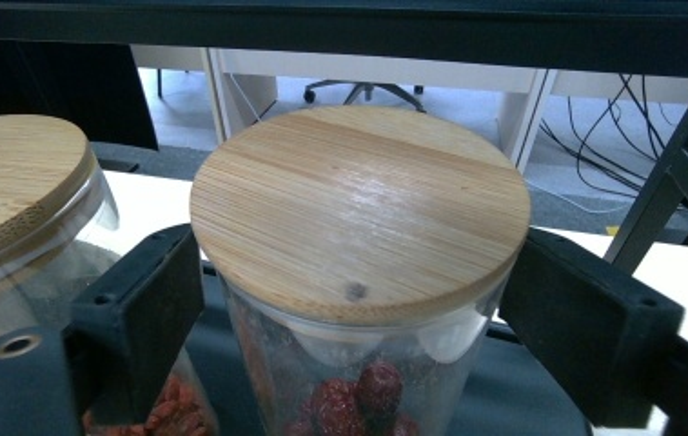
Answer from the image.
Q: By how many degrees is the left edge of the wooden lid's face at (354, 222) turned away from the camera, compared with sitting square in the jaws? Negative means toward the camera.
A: 3
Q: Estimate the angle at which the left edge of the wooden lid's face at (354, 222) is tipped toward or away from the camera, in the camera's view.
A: 3 deg toward the camera
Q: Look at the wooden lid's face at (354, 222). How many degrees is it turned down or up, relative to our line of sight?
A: 46 deg up
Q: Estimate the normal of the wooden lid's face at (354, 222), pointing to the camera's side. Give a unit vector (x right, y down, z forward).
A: (0.01, -0.73, -0.68)
